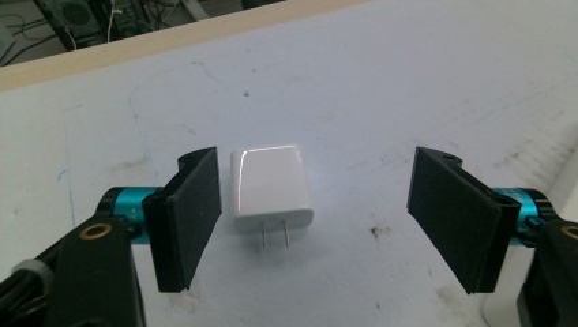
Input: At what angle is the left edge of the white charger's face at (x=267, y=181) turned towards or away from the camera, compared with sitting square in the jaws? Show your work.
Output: Normal (right, down, forward): [0.02, -0.60, -0.80]
Line between the fingertips: [1.00, 0.00, 0.00]
Result: 1° towards.
